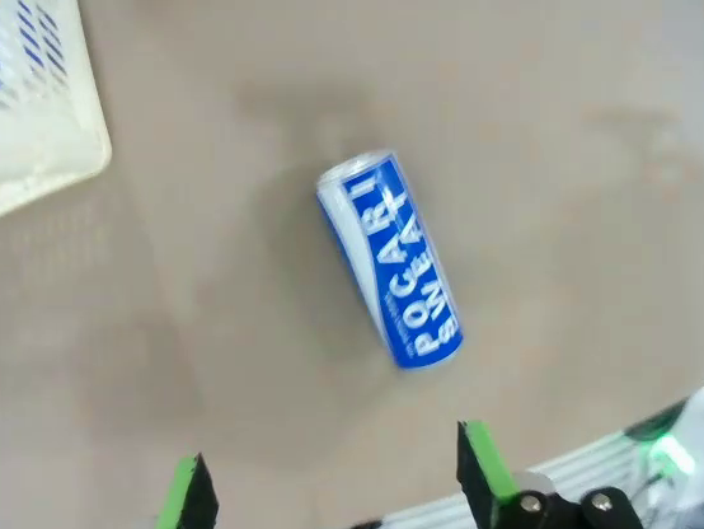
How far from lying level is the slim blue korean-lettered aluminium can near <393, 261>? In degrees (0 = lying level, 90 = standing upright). 0°
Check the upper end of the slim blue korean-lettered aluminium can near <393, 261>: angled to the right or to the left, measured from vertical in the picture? to the left
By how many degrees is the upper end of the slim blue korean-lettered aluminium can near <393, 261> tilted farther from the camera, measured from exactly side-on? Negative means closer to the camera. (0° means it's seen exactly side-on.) -19
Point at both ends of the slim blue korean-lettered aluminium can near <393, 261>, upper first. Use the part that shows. <350, 159> and <433, 364>
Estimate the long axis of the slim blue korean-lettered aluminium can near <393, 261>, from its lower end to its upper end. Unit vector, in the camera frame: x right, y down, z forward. [-0.39, -0.88, -0.27]
